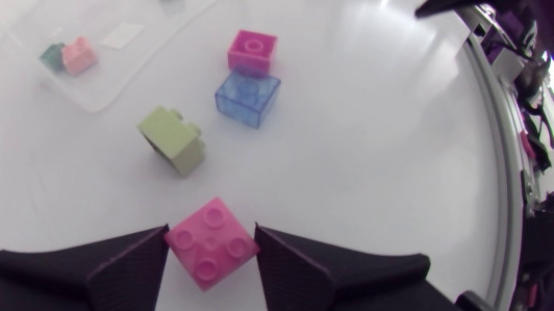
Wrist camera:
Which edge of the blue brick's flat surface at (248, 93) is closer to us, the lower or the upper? Lower
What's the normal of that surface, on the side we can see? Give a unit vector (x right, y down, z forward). (0.18, -0.40, -0.90)
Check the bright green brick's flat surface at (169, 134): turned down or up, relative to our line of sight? Up
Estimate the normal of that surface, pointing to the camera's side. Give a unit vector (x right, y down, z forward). (0.16, -0.42, -0.89)
